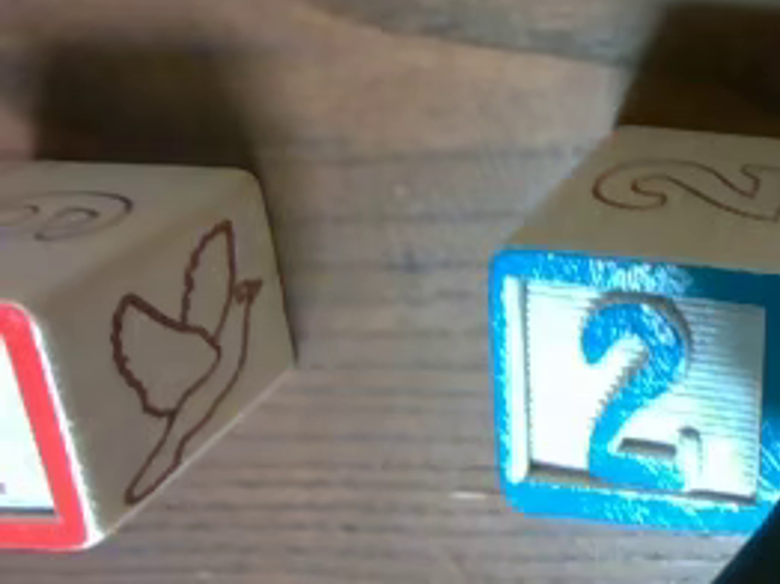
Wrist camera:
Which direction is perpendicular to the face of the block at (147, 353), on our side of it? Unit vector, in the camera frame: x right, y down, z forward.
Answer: [0.85, 0.09, -0.52]
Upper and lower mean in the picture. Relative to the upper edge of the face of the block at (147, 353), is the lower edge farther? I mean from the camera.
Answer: yes
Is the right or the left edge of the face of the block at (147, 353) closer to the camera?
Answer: left
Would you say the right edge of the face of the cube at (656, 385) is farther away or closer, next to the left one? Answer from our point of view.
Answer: closer
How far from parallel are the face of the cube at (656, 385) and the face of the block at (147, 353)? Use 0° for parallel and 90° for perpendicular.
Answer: 90 deg
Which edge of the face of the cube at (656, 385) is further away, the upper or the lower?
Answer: lower
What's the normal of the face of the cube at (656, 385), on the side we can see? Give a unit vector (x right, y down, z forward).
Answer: [-0.50, 0.46, -0.73]
